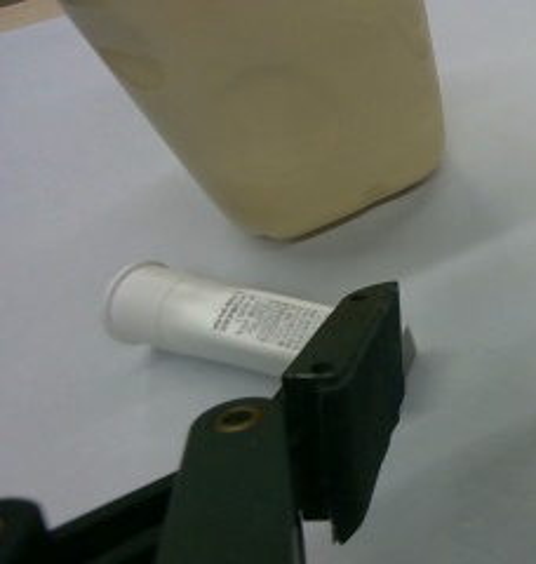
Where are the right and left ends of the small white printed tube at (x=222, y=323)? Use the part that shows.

(x=322, y=346) and (x=105, y=295)

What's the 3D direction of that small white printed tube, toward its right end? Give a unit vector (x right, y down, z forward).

(0.83, 0.20, -0.53)

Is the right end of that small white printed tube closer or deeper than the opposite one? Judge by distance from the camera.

Closer.

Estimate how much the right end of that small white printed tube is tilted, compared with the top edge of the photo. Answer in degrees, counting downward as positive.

13

